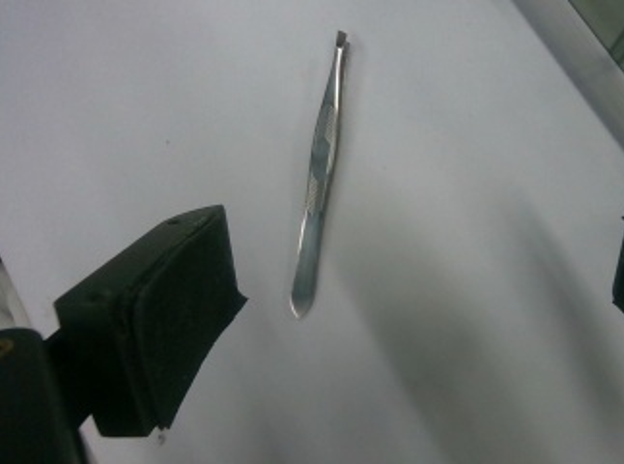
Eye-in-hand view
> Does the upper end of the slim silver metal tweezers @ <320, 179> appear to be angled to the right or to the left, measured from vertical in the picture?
right
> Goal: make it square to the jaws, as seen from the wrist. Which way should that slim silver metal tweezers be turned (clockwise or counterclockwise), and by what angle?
turn it 8 degrees CCW
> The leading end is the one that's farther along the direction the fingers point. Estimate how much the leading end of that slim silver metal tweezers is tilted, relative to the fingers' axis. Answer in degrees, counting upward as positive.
67
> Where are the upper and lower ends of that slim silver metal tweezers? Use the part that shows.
<342, 31> and <299, 318>
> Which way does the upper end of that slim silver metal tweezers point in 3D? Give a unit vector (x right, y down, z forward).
[0.14, -0.99, 0.06]
